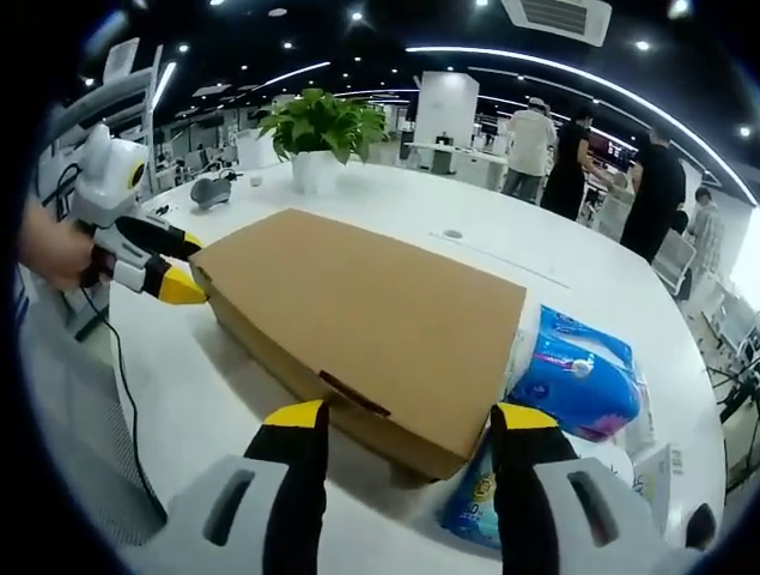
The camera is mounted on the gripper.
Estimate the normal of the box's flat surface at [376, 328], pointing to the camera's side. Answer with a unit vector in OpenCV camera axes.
[0.03, -0.80, -0.59]

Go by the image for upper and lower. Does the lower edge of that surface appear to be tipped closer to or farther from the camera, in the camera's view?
closer

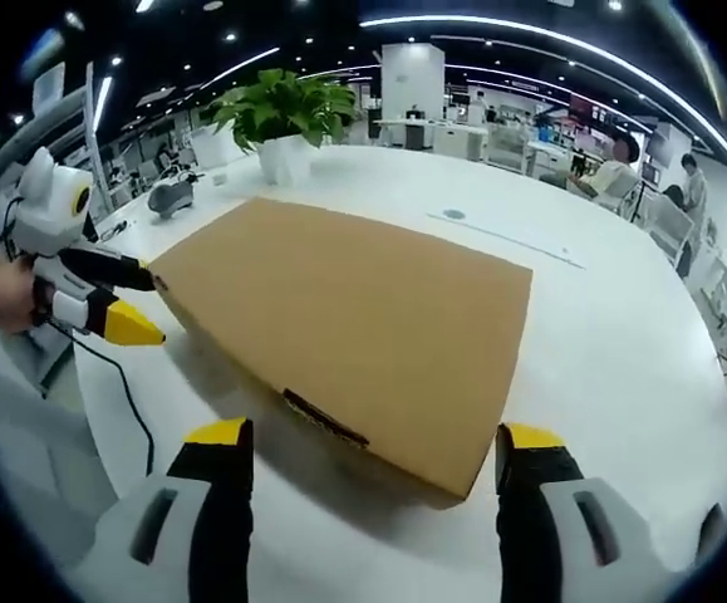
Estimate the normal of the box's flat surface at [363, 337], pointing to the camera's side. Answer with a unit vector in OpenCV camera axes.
[-0.04, -0.74, -0.67]

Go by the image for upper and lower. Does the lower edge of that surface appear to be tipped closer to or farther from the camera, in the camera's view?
closer

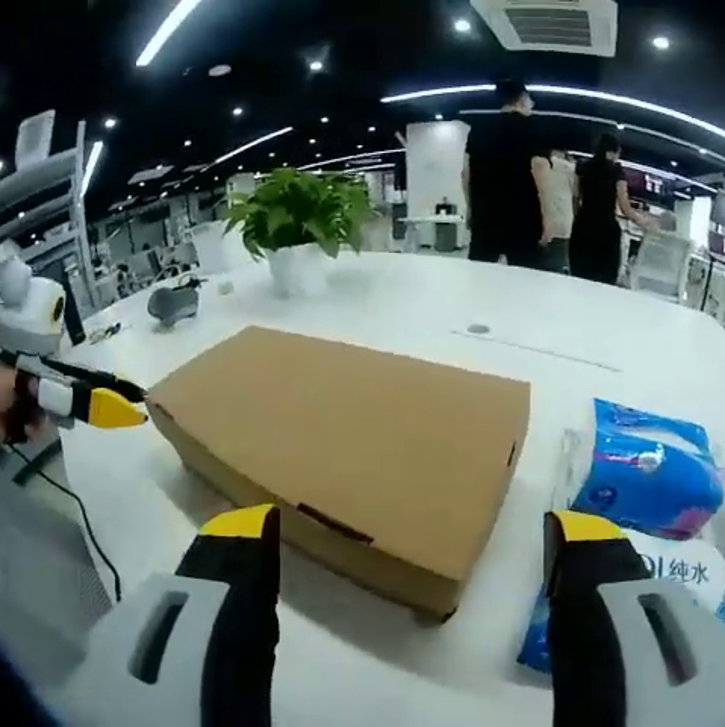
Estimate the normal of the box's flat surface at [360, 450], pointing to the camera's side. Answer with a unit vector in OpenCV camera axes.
[-0.10, -0.87, -0.48]

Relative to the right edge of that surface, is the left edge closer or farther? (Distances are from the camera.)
farther

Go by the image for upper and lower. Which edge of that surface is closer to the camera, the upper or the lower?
lower

